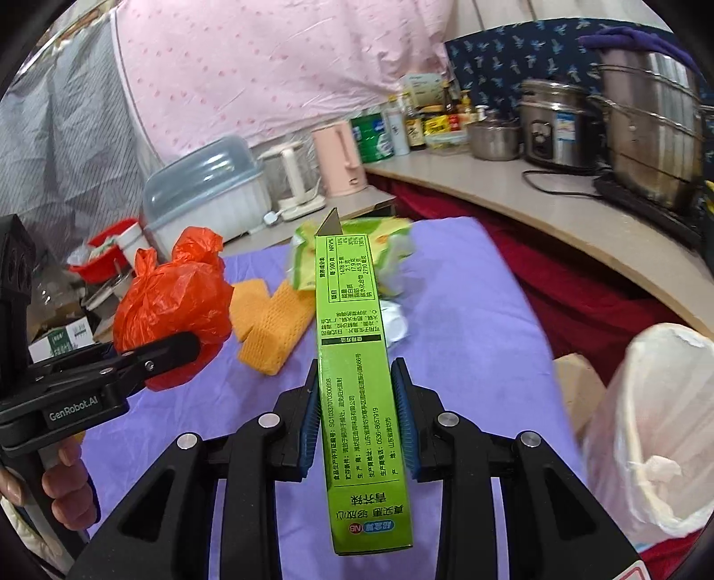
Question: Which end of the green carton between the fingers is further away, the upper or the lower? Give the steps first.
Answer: Ends: upper (341,209); lower (373,552)
Axis, lower to upper (right, down, forward): x=-0.09, y=-0.81, z=0.59
Result: upper

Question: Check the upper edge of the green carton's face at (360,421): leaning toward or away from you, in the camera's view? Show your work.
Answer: Normal (right, down, forward): x=0.03, y=-0.60, z=-0.80
Result: away

